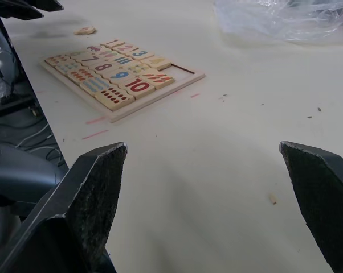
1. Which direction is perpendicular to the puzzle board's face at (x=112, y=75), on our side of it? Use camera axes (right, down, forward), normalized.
x=-0.07, y=-0.74, z=-0.67
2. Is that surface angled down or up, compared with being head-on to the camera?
Up
